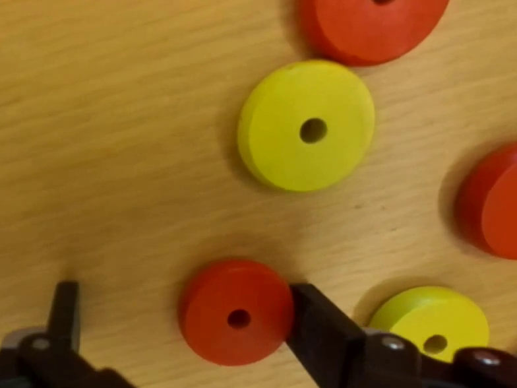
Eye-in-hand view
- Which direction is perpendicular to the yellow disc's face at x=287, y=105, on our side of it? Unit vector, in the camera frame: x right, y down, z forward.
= [0.30, 0.27, -0.91]
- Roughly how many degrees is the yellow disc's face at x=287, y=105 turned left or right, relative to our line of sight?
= right by 21 deg
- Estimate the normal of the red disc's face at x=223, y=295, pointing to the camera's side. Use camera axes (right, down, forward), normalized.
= [0.33, 0.26, -0.91]
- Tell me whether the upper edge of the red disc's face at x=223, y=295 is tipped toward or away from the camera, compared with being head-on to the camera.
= toward
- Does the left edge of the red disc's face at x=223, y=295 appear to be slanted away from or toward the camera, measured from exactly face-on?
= toward
